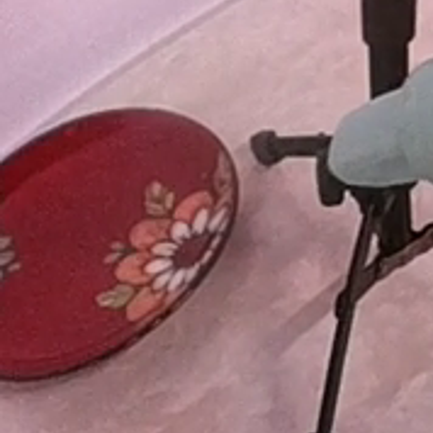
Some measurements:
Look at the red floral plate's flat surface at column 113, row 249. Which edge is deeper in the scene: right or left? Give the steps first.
Normal (right, down, forward): [-0.23, -0.70, -0.68]
Result: Left
